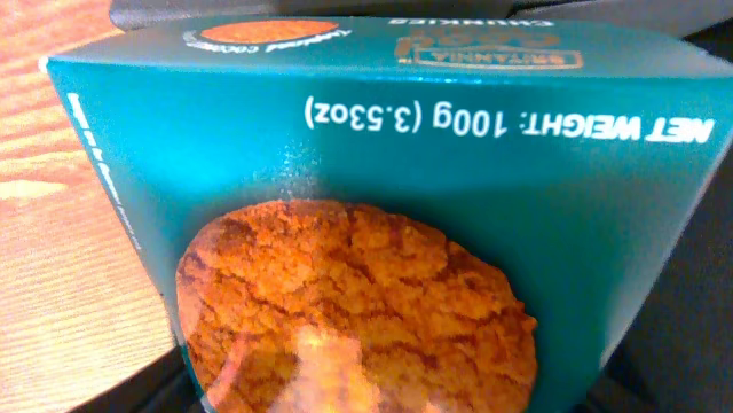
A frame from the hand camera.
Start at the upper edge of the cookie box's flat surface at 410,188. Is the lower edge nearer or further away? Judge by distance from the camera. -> Further away
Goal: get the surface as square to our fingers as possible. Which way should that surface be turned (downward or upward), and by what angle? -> Turn it 2 degrees up
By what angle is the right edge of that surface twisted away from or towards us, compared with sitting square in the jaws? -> 6 degrees towards
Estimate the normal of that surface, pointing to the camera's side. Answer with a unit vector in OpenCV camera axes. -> (-0.12, 0.46, -0.88)
